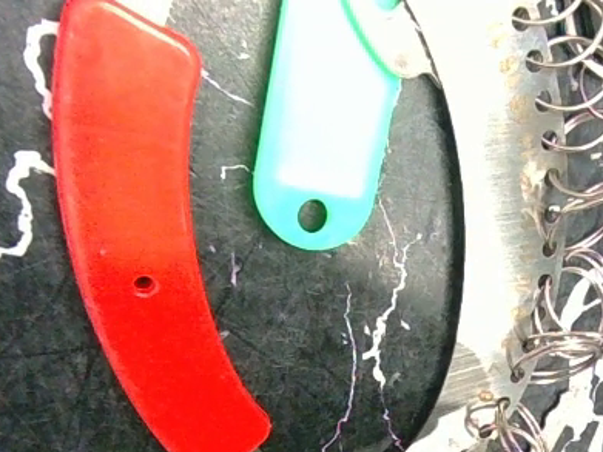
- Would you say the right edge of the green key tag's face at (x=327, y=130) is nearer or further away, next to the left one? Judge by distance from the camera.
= Further away
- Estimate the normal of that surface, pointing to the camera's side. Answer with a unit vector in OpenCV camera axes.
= [0.33, 0.19, -0.93]
